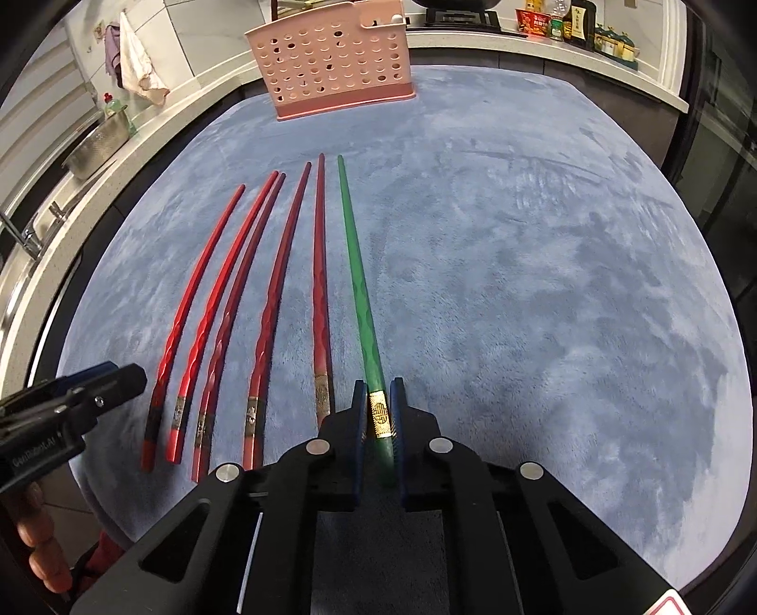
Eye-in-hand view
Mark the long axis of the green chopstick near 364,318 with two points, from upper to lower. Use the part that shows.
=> 340,155 and 392,480
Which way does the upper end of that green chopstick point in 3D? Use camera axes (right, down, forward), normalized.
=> [-0.16, -0.83, 0.53]
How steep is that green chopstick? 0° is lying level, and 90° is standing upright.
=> 0°
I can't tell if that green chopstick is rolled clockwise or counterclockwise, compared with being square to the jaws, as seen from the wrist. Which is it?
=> counterclockwise
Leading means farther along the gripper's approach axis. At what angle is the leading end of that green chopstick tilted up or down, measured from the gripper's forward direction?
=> up by 45°
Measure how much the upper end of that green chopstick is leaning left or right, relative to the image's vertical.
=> left by 9°
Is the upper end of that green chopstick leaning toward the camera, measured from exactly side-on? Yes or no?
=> no
